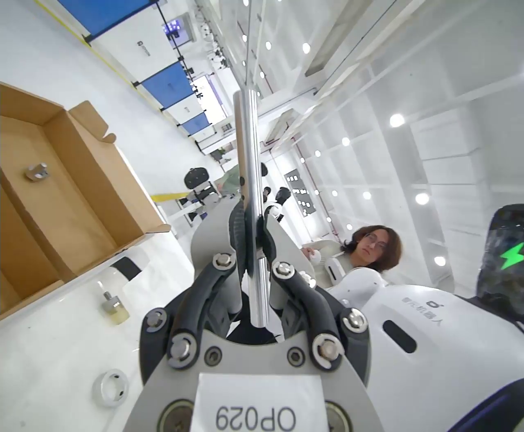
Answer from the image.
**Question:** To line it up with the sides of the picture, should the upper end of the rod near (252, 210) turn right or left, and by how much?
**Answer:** Turn it 4 degrees right.

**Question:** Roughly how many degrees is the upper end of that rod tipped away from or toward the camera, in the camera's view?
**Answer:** 8 degrees toward.

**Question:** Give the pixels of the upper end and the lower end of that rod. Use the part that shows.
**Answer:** (245, 88) and (260, 327)

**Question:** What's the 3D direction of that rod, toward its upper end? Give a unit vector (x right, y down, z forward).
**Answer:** (-0.06, -0.99, -0.13)

